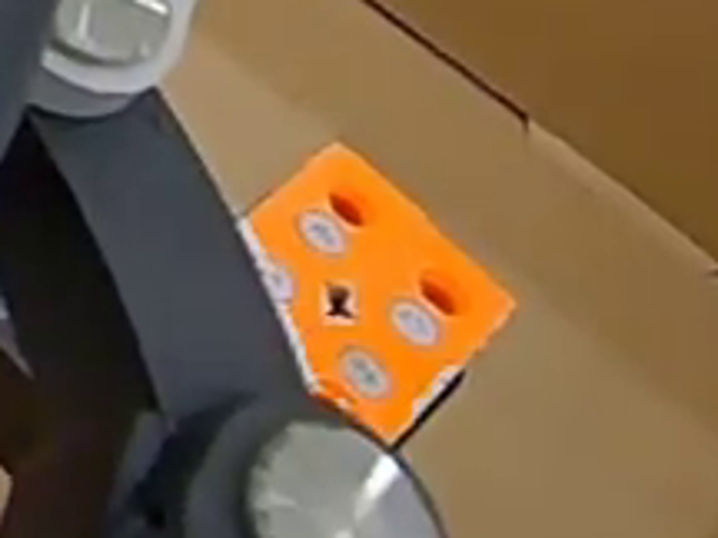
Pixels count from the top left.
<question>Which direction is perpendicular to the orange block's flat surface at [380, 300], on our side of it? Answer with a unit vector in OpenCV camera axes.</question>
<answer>x=0.50, y=-0.56, z=-0.66</answer>
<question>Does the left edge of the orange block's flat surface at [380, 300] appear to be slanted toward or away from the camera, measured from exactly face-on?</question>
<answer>Toward.</answer>
